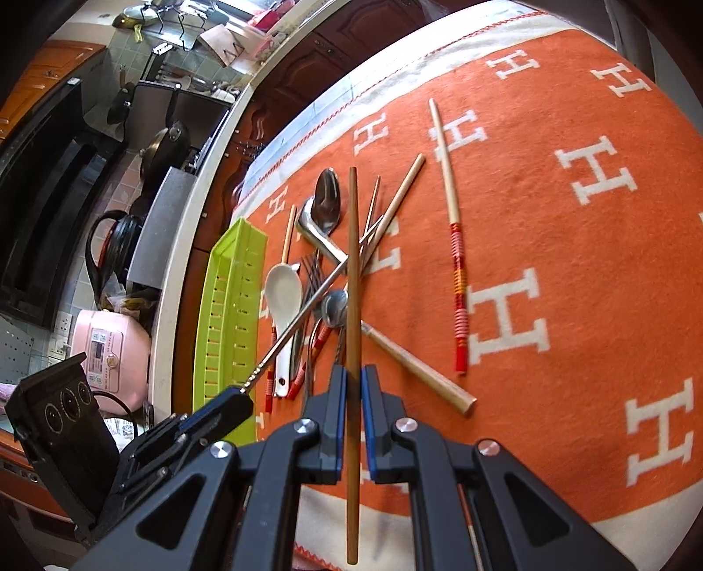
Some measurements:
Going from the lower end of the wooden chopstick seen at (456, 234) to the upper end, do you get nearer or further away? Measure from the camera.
Further away
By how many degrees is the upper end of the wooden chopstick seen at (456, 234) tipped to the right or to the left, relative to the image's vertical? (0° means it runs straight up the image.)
Left by 6°
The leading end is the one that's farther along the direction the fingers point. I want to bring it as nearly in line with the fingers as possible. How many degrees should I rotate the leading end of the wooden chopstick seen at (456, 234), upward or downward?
Turn it down by 60°
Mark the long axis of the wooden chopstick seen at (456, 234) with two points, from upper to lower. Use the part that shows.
(431, 98) and (460, 374)
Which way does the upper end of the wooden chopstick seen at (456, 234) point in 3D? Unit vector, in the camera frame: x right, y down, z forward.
x=0.08, y=-0.94, z=0.33
